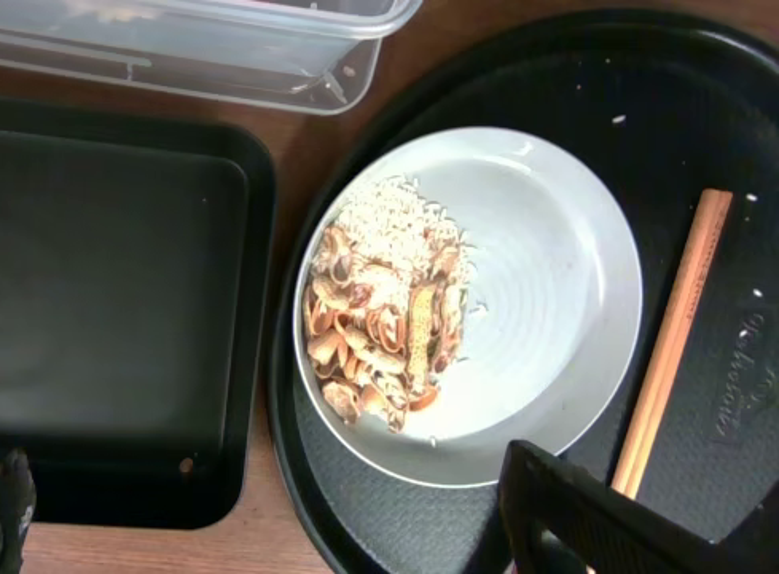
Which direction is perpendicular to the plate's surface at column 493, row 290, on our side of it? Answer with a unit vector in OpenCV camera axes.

x=0.33, y=0.14, z=-0.93

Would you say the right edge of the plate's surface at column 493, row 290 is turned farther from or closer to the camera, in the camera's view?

farther

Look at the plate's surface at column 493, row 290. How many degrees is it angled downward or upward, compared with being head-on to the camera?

down by 10°

